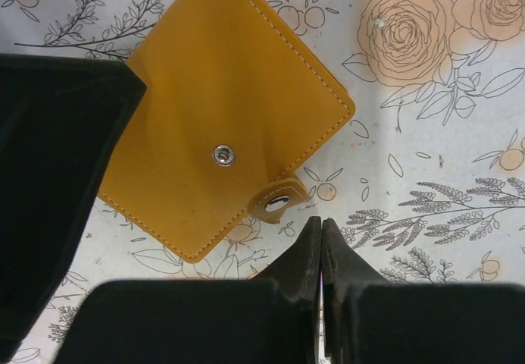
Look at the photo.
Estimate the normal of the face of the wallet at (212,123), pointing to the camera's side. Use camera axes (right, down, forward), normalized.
x=-0.14, y=0.38, z=-0.91
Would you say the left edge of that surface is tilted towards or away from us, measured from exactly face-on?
away
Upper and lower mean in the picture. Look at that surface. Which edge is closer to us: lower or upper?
upper
